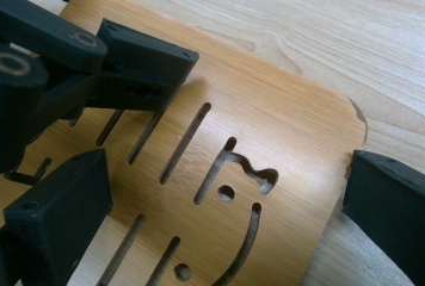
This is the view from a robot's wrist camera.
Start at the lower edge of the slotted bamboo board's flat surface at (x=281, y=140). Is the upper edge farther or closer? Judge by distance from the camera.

farther

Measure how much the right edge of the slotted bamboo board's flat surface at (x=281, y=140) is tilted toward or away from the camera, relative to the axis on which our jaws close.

6 deg toward

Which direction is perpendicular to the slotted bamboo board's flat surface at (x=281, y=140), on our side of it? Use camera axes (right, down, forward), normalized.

[-0.07, -0.25, -0.96]

